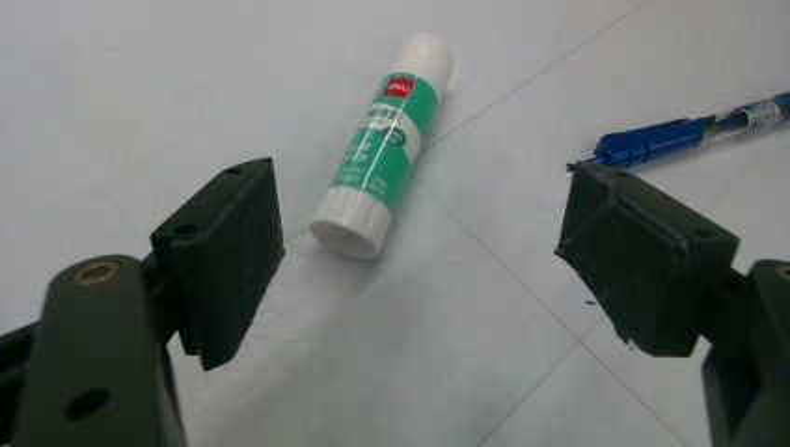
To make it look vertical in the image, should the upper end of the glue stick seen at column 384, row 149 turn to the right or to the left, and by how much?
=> Turn it left by 25 deg
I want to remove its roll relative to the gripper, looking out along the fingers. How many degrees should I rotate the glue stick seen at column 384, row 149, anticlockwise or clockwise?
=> Turn it anticlockwise by 27 deg
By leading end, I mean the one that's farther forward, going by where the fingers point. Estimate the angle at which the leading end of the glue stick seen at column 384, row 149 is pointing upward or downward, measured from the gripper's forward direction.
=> Up by 45 deg
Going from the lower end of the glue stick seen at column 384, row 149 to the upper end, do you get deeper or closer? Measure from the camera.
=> Deeper
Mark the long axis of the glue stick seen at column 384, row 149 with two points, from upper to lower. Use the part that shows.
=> column 436, row 38 and column 336, row 251
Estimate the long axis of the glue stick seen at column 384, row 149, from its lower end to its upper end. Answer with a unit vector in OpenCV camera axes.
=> [0.34, -0.83, 0.43]
